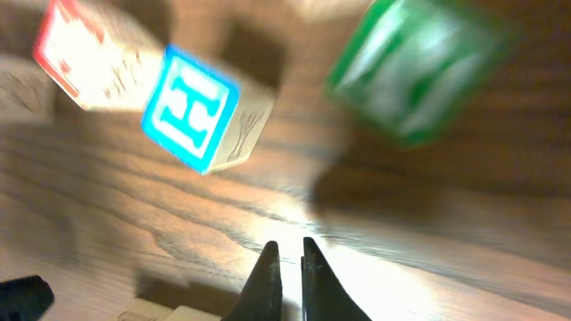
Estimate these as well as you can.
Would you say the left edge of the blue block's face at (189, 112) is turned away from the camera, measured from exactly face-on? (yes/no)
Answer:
Yes
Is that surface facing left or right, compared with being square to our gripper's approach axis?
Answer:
Left
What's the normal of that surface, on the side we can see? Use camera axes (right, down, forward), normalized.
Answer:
x=-0.34, y=0.14, z=-0.93
